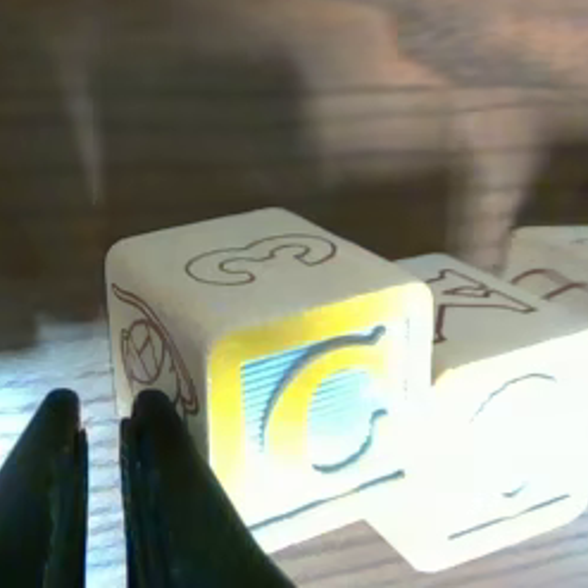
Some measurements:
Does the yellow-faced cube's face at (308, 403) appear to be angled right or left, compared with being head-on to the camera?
Right

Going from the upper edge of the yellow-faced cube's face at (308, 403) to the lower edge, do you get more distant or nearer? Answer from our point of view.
More distant

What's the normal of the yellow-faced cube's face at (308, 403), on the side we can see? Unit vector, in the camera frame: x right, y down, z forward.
x=0.53, y=0.31, z=-0.79

